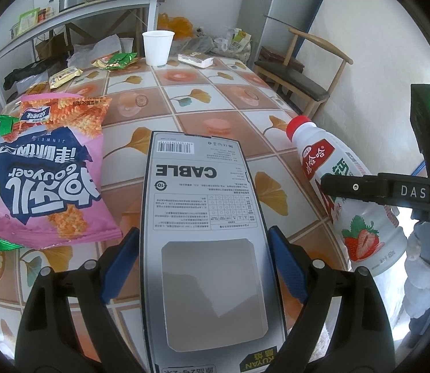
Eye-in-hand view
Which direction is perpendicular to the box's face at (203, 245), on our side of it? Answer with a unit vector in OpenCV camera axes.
(0.25, -0.55, -0.80)
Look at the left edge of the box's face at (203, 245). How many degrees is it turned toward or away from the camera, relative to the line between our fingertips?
toward the camera by 11 degrees
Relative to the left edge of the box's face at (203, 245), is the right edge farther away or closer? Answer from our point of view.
farther away
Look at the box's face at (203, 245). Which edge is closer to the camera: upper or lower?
the lower edge
